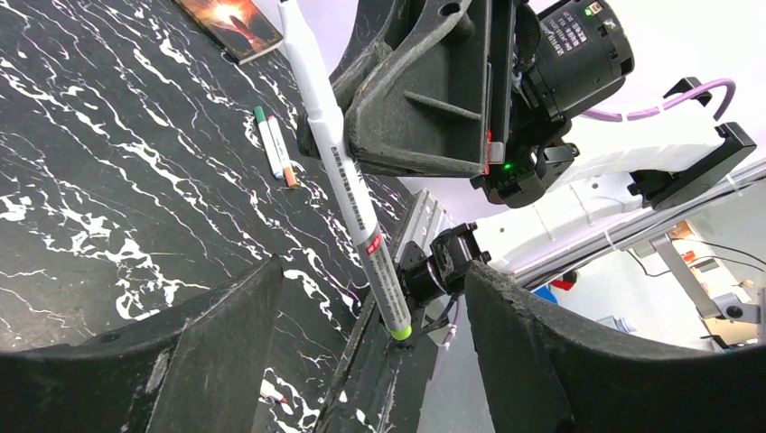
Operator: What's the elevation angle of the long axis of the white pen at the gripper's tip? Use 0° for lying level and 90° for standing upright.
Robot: 30°
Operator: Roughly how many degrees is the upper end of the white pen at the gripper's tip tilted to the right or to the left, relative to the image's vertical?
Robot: left by 20°
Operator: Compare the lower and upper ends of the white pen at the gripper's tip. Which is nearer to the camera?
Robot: upper
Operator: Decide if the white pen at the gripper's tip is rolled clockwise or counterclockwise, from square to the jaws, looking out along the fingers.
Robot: CCW
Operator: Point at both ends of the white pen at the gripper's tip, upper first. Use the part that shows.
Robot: (282,0) and (404,339)
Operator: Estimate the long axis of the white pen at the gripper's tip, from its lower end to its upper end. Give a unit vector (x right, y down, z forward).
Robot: [-0.26, -0.81, -0.53]
